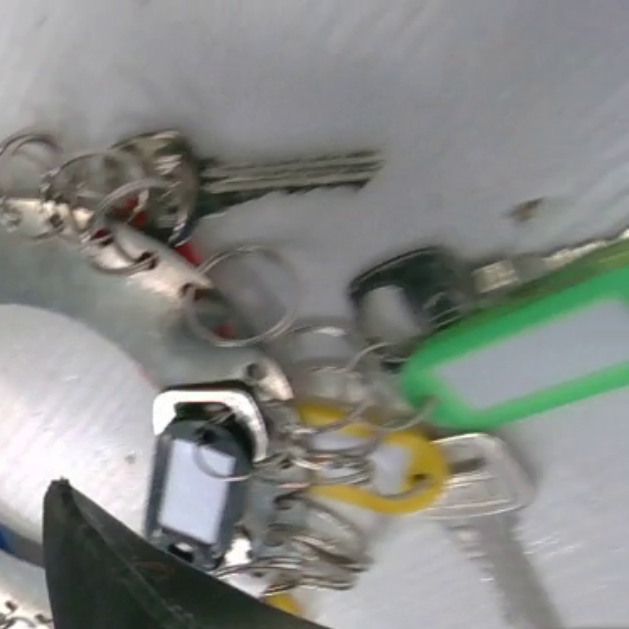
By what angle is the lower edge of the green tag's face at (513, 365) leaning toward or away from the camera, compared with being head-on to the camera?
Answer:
Away by 36°
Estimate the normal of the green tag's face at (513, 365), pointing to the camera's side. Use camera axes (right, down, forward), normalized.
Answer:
[-0.17, 0.53, -0.83]
